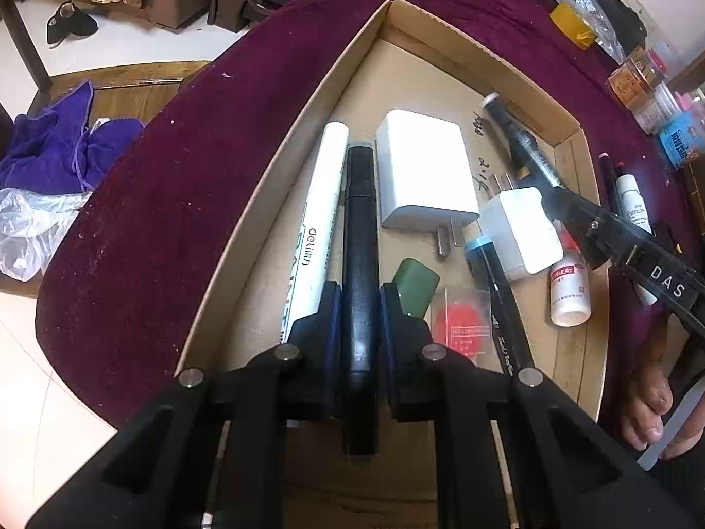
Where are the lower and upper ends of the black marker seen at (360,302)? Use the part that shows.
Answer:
(359,455) and (361,146)
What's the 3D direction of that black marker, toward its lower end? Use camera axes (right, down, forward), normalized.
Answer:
[-0.02, 0.91, -0.42]
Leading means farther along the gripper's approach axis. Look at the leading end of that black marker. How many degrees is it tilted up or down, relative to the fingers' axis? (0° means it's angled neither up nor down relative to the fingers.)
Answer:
Up by 39°.
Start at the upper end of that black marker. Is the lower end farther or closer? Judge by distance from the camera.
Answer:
Closer.
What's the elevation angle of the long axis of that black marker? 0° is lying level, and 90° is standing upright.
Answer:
11°.
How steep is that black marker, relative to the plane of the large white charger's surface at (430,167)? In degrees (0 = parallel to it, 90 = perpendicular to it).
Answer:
10°.
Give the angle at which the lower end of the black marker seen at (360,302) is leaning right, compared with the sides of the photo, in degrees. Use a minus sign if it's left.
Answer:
0
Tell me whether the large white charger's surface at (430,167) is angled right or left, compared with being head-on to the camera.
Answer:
Right.
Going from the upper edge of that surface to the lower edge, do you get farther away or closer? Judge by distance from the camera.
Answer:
Closer.
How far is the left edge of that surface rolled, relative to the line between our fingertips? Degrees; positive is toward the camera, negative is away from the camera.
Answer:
18
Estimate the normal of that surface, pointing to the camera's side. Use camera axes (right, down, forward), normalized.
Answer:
[0.30, -0.24, -0.92]
